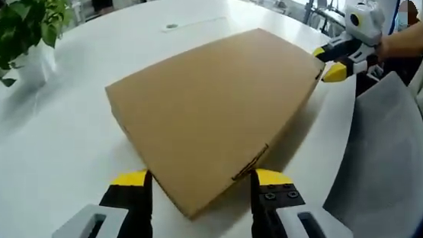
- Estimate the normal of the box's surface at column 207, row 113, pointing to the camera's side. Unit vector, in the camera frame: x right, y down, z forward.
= (0.08, -0.61, -0.79)
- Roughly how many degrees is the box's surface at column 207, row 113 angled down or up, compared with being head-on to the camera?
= up by 40°
